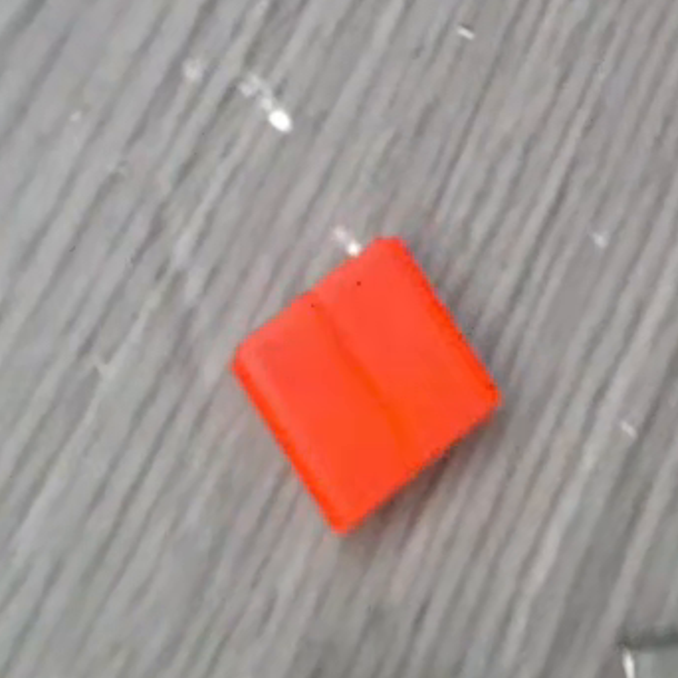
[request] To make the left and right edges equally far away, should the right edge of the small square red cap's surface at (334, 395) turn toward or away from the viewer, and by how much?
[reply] turn it 6° toward the viewer
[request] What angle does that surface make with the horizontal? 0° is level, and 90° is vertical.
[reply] 2°
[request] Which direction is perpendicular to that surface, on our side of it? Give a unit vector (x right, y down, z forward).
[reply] [0.12, -0.03, -0.99]
